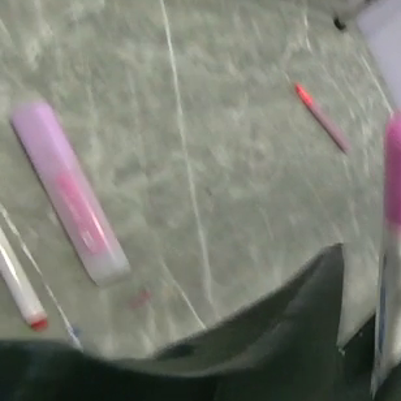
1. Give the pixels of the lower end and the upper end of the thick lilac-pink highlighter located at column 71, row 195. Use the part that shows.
column 114, row 278 and column 24, row 104
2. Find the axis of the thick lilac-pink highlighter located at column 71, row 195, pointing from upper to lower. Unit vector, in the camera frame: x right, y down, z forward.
(0.42, 0.90, -0.11)
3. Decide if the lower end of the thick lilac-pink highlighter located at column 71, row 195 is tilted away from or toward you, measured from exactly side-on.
Toward
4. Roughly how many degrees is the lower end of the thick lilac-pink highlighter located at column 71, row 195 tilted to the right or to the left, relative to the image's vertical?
27 deg right
